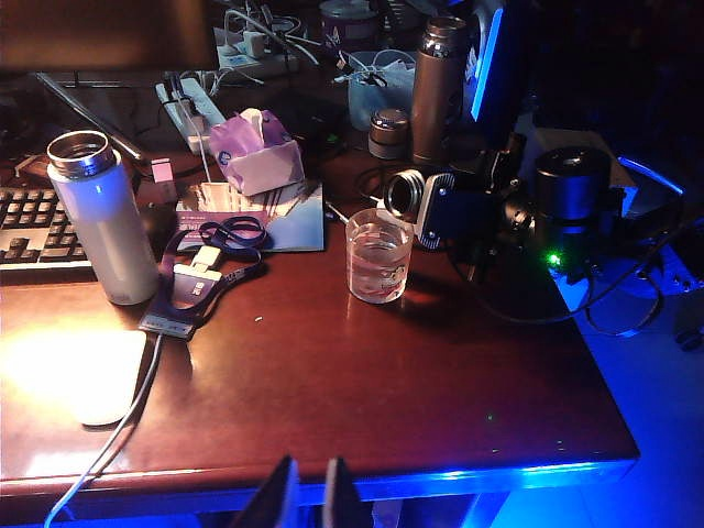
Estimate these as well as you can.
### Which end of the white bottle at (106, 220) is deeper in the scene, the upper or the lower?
lower

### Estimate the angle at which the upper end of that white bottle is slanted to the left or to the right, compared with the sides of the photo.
22 degrees left

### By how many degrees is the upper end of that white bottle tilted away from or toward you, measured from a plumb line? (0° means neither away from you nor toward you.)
3 degrees away

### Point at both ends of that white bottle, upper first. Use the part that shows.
(70, 132) and (139, 302)

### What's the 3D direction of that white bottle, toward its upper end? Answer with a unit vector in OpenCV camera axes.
(0.00, -0.75, -0.67)

